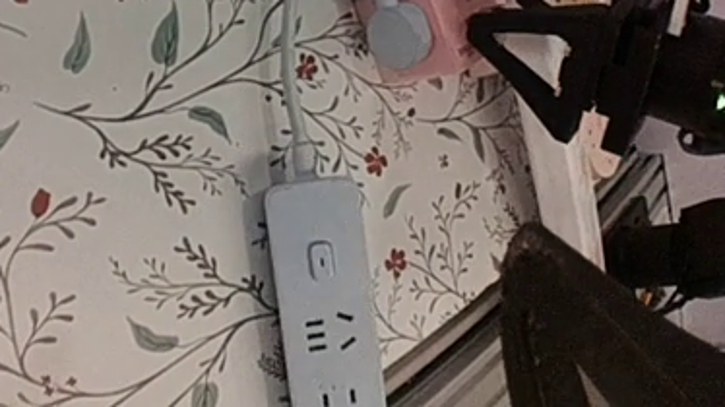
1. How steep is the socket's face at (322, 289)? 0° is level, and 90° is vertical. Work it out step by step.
Normal (right, down, forward): [0.37, 0.01, -0.93]
Up: [0.75, -0.03, -0.66]
Result: 27 degrees.
